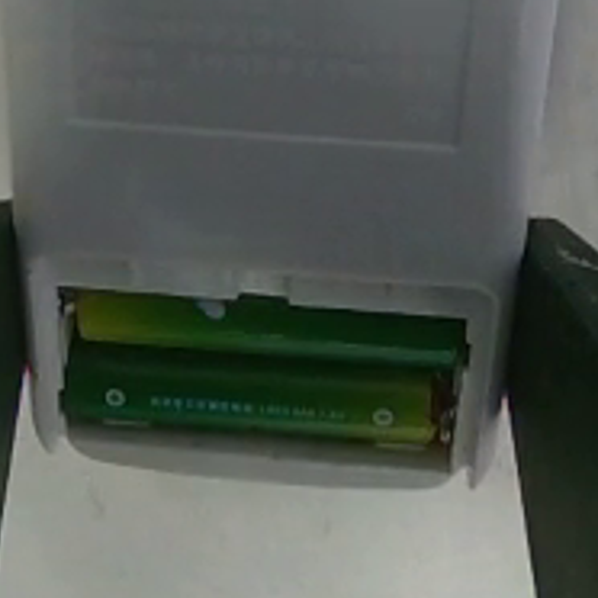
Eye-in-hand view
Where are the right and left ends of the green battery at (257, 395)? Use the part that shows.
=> (448, 410) and (65, 380)
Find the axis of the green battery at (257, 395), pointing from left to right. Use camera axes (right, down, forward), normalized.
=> (1.00, 0.07, -0.04)
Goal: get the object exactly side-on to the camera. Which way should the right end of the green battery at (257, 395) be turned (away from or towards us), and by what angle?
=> turn it away from us by 4 degrees
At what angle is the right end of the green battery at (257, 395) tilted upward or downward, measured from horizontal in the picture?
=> down by 4 degrees
